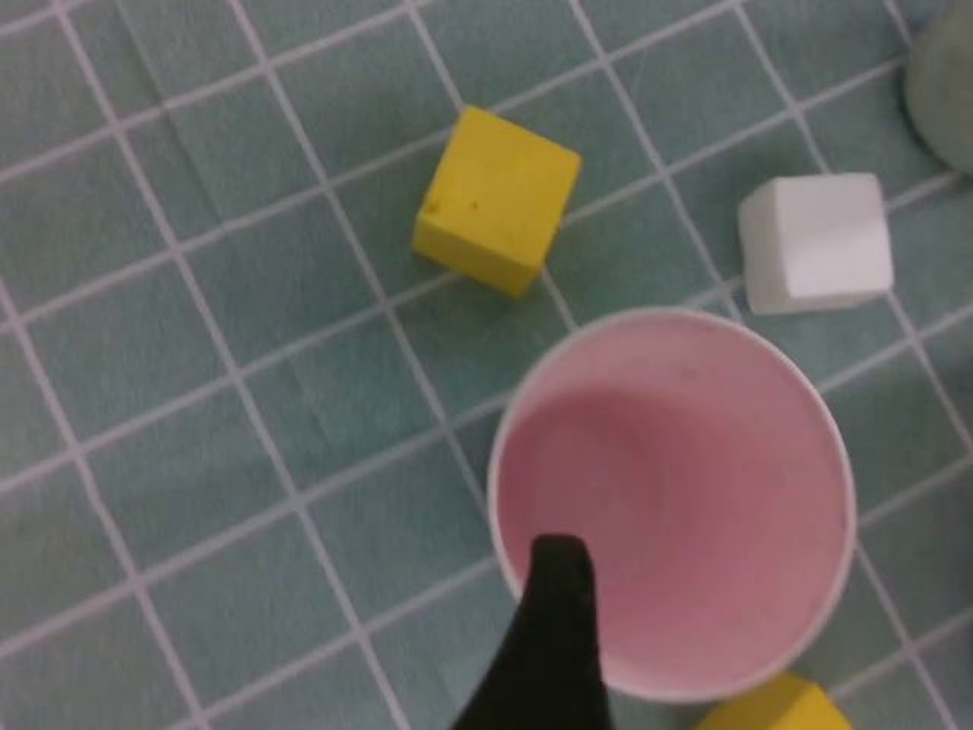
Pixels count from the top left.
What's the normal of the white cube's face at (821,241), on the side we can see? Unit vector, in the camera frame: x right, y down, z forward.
(0.13, -0.21, -0.97)
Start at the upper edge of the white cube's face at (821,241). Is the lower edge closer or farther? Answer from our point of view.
Closer.
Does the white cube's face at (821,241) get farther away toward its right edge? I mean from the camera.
Yes.
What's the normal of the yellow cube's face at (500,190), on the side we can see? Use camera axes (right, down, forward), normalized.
(0.10, -0.19, -0.98)
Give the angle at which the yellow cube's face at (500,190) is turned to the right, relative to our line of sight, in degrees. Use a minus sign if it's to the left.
7
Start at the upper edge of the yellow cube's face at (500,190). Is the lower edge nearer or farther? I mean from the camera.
Nearer.
